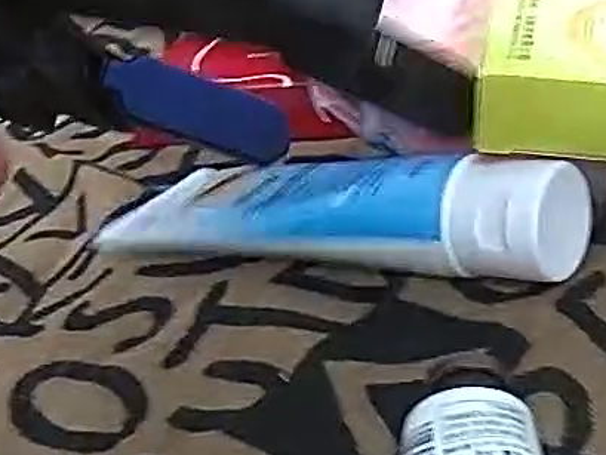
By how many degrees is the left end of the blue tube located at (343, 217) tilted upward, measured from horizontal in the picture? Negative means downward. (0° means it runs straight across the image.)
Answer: 1
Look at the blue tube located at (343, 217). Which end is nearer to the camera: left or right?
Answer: right
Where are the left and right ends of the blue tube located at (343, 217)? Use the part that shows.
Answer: (94, 217) and (594, 227)
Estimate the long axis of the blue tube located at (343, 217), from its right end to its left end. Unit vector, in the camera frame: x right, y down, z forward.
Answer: x=-0.76, y=-0.03, z=0.65
